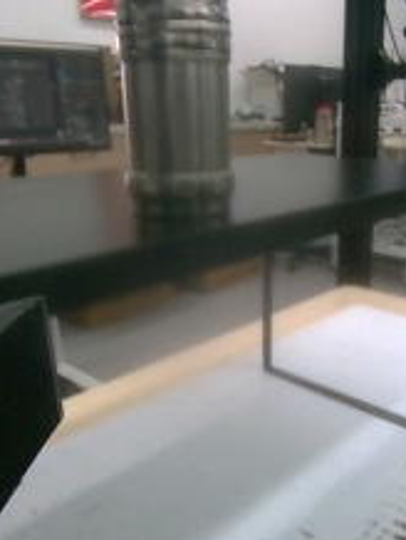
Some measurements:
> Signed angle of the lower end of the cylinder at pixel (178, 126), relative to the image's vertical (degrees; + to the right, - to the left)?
4
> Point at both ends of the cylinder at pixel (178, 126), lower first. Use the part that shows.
(186, 236) and (170, 0)
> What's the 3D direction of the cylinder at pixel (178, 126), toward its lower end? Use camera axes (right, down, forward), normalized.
x=0.06, y=0.96, z=0.26
